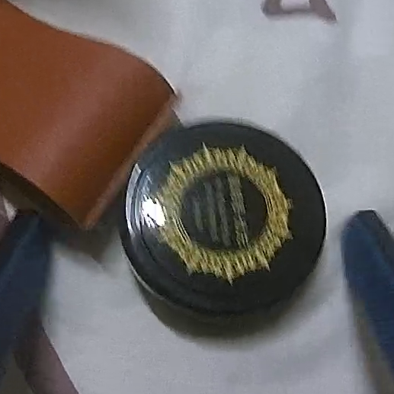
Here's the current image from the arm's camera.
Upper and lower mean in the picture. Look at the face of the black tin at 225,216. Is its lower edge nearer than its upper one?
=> Yes.
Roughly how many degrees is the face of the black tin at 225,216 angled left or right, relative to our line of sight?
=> Right by 7°.
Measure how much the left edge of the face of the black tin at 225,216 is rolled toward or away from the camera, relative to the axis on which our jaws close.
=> Toward by 3°.
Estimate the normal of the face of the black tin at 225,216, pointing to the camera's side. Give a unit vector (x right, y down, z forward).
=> [0.05, -0.30, -0.95]
